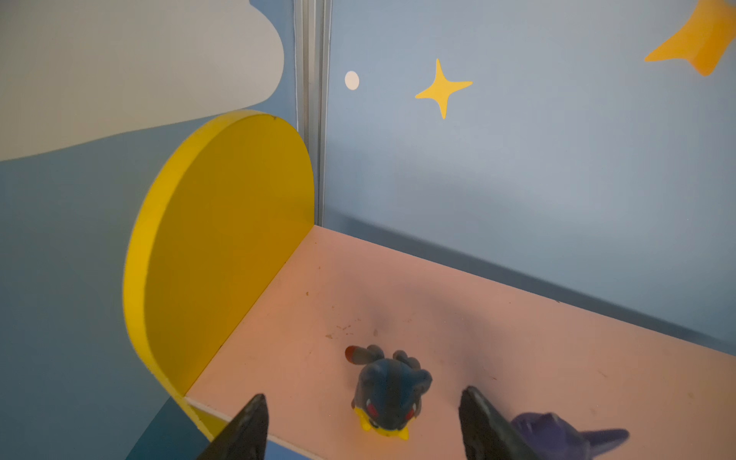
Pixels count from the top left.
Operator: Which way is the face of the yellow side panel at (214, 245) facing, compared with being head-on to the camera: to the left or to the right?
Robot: to the right
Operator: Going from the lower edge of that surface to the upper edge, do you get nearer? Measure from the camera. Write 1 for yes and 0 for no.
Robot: 1
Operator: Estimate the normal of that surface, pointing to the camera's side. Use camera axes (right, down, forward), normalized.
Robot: x=0.95, y=0.28, z=-0.13
